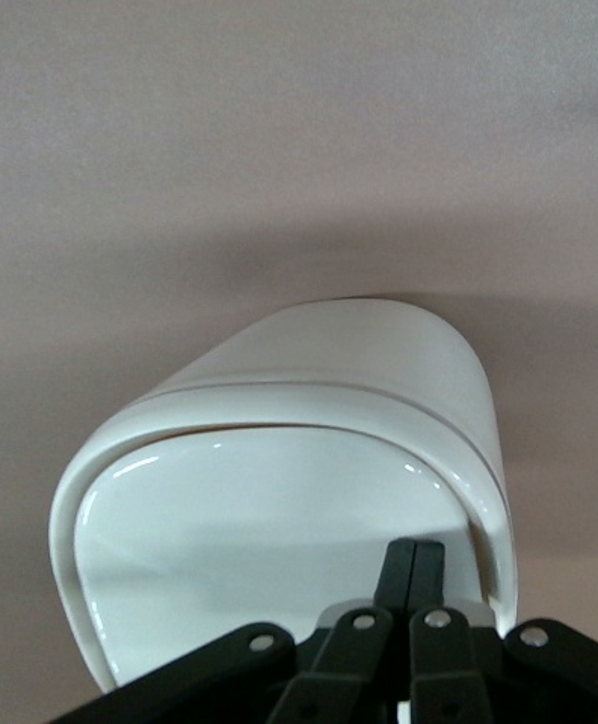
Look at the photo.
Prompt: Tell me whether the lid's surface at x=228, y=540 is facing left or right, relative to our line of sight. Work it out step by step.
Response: Normal (right, down, forward): x=-0.29, y=0.35, z=-0.89
Result: Left

